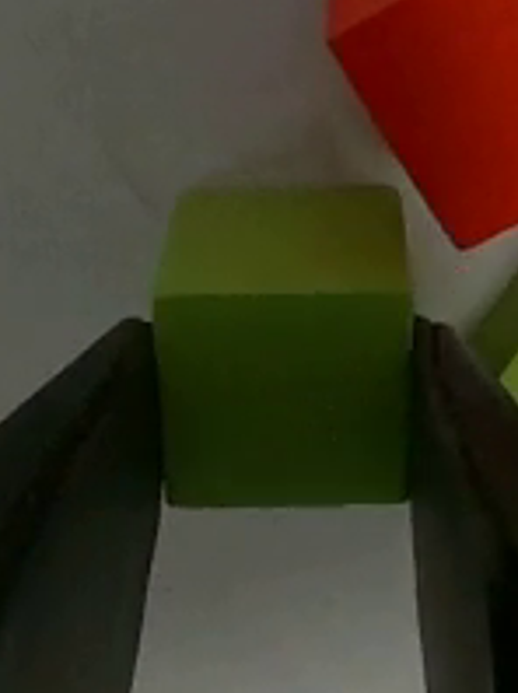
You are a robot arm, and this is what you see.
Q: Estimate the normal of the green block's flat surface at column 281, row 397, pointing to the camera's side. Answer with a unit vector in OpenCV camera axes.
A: (-0.02, 0.43, -0.90)
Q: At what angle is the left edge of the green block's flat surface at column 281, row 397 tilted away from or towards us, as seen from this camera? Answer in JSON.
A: {"direction": "none", "degrees": 0}
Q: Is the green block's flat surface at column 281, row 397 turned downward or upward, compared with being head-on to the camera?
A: Down
